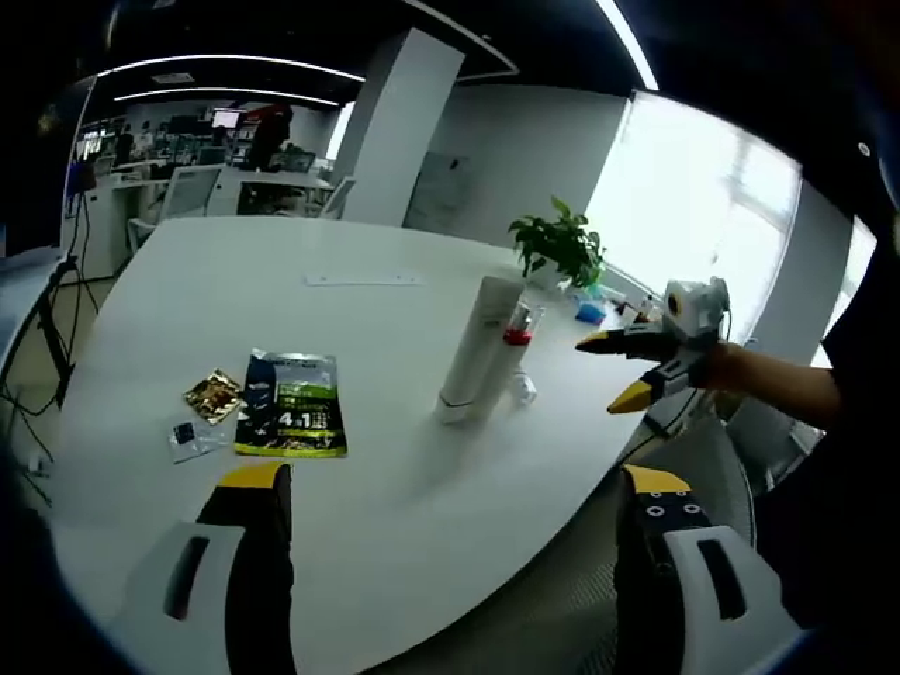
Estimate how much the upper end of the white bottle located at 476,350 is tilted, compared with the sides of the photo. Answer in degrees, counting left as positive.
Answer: -22
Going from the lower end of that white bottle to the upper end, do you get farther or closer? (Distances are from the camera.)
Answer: Closer.
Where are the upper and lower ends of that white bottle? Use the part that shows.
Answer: 505,276 and 446,424
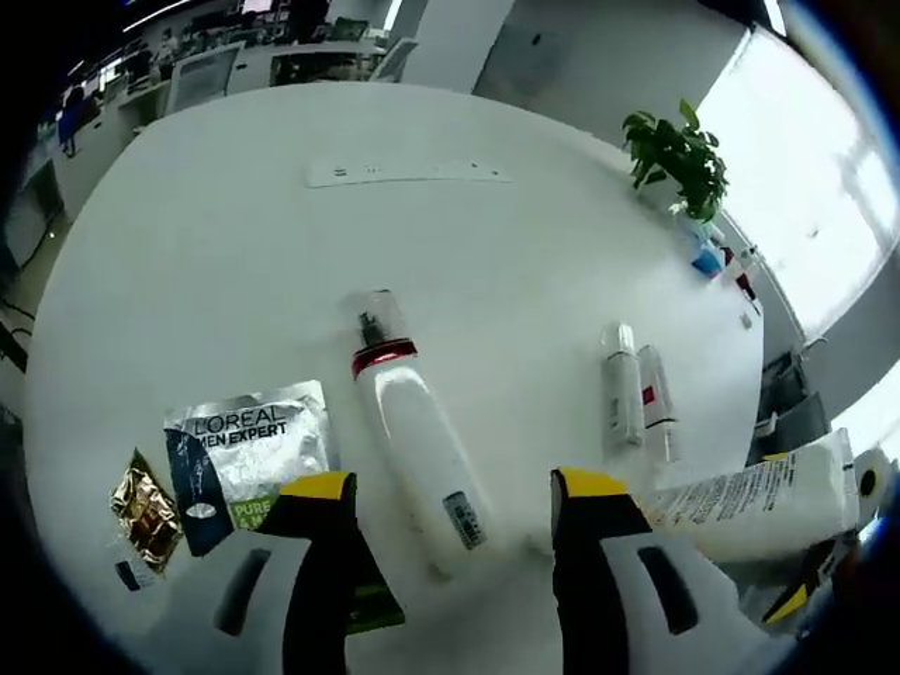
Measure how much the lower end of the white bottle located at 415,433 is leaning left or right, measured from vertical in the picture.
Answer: Right by 22°.
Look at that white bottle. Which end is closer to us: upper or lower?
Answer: The lower end.
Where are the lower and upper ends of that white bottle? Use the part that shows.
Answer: 475,566 and 367,294
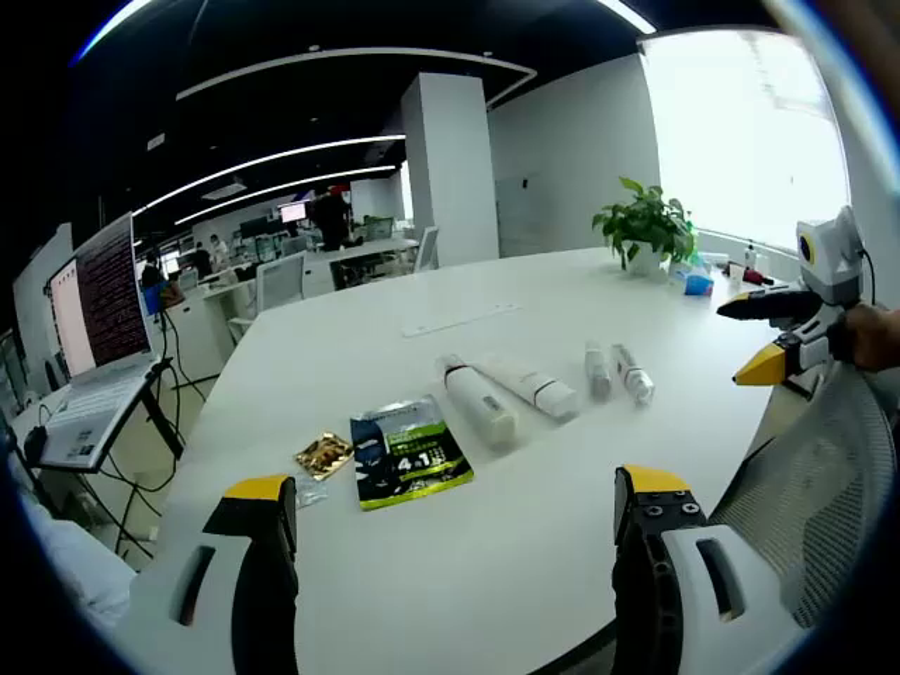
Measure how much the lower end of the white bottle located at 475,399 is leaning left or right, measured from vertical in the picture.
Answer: Right by 38°.
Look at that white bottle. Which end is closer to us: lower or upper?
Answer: The lower end.
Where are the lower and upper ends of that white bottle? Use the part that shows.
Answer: 508,442 and 442,355
